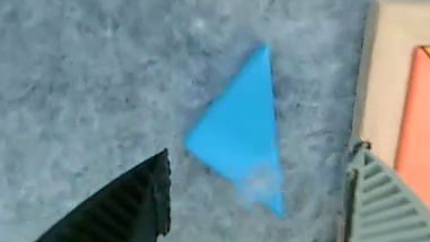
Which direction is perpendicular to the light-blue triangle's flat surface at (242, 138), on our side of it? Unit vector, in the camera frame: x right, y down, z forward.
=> [-0.01, 0.36, -0.93]
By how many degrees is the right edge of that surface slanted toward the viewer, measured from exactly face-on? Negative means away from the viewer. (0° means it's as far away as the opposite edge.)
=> -3
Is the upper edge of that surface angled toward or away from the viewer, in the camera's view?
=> toward the viewer
